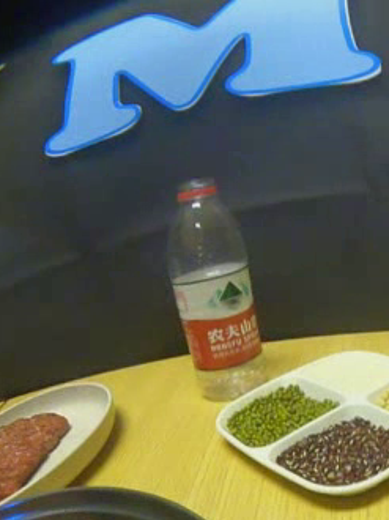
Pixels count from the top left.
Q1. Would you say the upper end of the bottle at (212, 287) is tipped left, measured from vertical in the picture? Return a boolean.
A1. true

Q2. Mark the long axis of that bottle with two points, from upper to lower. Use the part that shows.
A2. (194, 179) and (236, 397)

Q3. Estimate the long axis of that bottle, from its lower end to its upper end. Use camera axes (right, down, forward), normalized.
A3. x=-0.21, y=-0.98, z=-0.01

